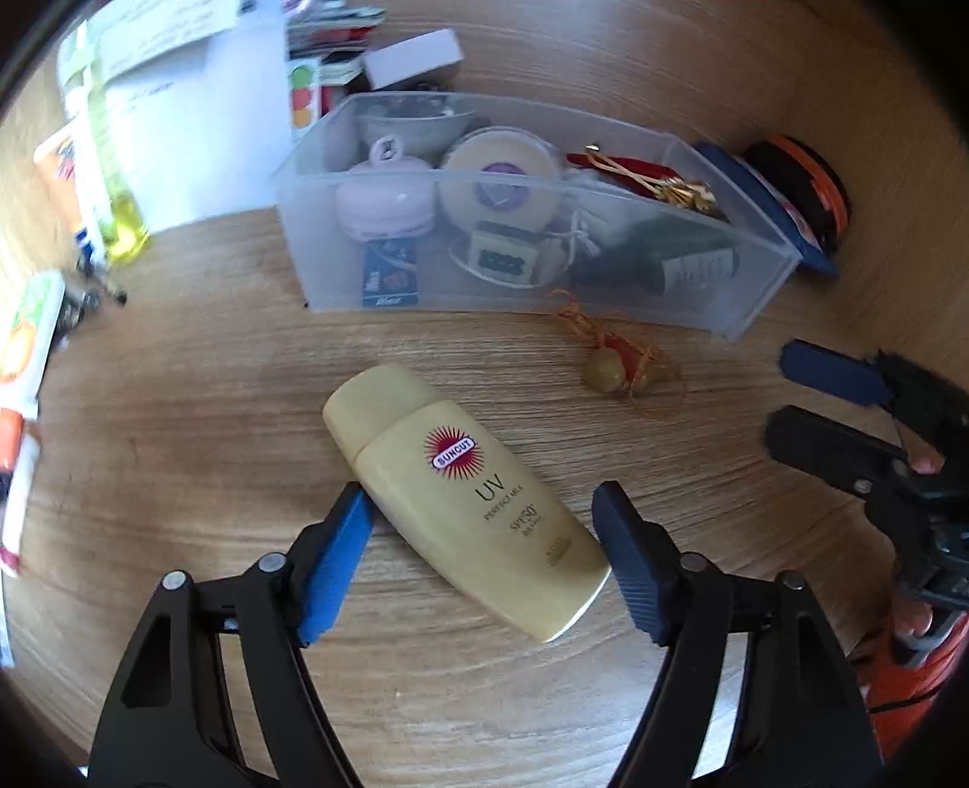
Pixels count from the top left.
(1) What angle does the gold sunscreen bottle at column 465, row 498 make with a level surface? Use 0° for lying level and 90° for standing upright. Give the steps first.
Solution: Ends: upper column 355, row 373; lower column 583, row 613
Axis, lower to upper (right, down, forward): [-0.69, -0.67, 0.27]
Up: [0.13, -0.54, -0.83]
Result: 3 degrees.
